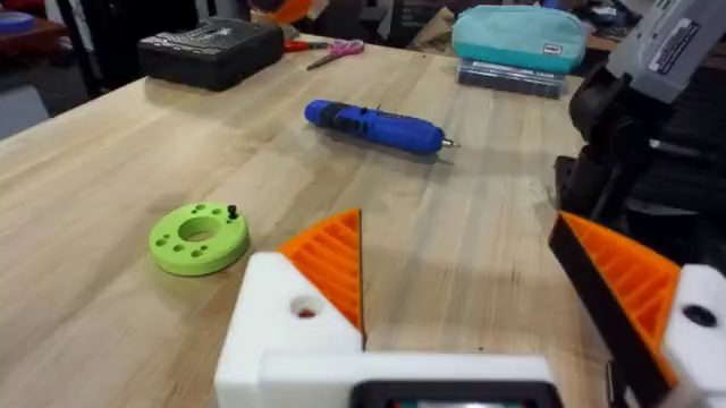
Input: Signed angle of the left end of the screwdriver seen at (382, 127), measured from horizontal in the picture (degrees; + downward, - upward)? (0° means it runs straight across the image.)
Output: -14
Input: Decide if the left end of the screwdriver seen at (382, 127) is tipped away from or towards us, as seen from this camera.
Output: away from us
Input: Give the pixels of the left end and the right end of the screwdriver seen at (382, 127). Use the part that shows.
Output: (305, 109) and (460, 146)
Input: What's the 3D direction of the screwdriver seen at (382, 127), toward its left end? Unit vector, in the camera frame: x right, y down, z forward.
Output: x=-0.89, y=-0.28, z=0.35
